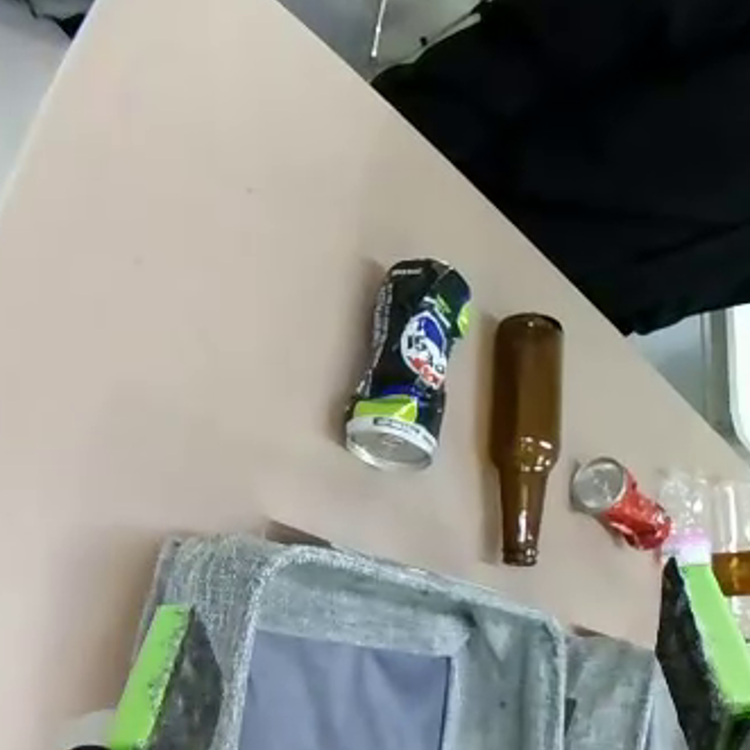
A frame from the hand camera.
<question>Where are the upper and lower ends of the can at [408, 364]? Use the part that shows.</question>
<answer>[430, 258] and [385, 469]</answer>
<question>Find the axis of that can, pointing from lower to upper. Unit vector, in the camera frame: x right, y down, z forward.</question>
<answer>(0.20, -0.85, 0.48)</answer>
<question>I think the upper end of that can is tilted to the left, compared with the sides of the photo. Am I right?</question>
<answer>No</answer>
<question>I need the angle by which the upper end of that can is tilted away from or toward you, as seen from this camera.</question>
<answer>Away from me by 31 deg</answer>
